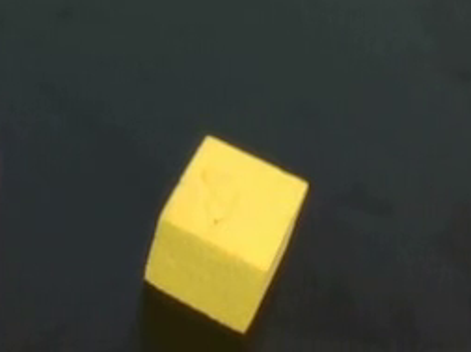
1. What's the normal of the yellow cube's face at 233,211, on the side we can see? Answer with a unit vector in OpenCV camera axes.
x=0.22, y=-0.59, z=-0.78
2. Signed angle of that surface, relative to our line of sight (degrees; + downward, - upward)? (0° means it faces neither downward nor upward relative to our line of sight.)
-35
